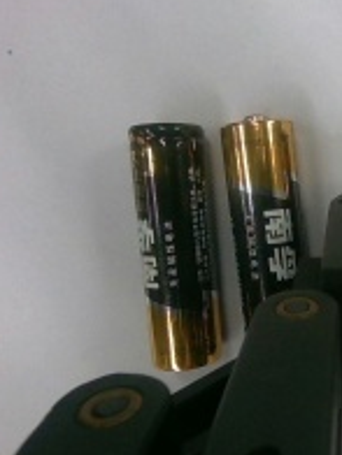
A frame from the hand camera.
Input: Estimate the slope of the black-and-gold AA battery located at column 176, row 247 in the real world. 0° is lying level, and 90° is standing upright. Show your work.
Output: Ends: upper column 162, row 124; lower column 190, row 368
Axis, lower to upper (right, down, forward): [-0.10, -0.99, -0.09]
Up: [-0.41, 0.11, -0.91]
Result: 1°
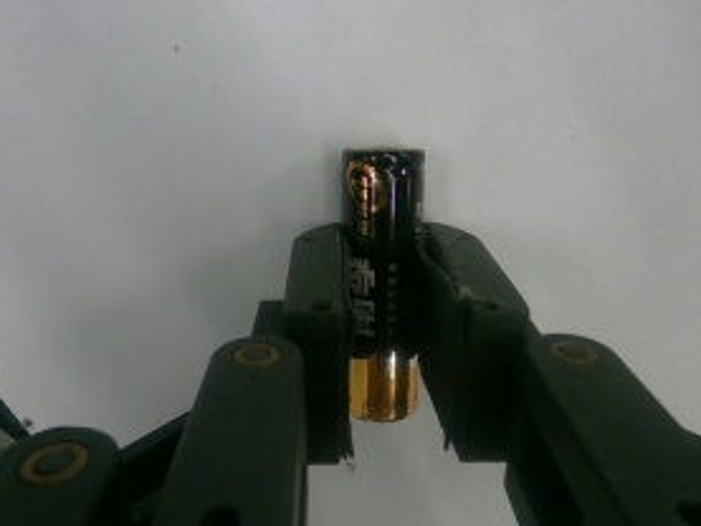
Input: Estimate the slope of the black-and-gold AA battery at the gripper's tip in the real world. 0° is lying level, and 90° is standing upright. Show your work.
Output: Ends: upper column 381, row 149; lower column 386, row 421
Axis, lower to upper (right, down, forward): [-0.03, -0.97, -0.23]
Up: [0.03, 0.23, -0.97]
Result: 0°
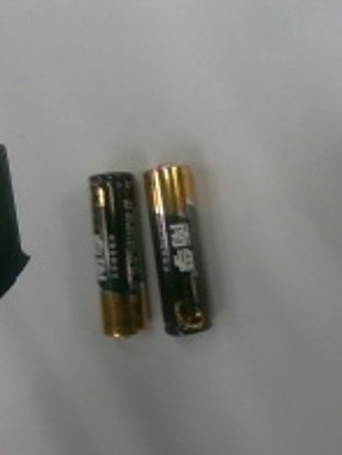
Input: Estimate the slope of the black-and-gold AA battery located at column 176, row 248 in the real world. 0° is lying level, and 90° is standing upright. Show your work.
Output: Ends: upper column 167, row 165; lower column 186, row 334
Axis, lower to upper (right, down, forward): [-0.11, -0.99, 0.01]
Up: [-0.31, 0.06, -0.95]
Result: 2°
